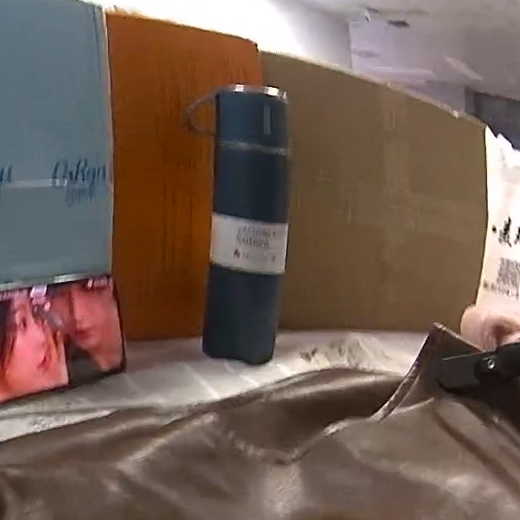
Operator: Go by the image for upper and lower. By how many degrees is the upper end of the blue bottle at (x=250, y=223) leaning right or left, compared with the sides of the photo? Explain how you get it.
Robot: Ends: upper (x=249, y=86); lower (x=239, y=361)
Result: right by 2°
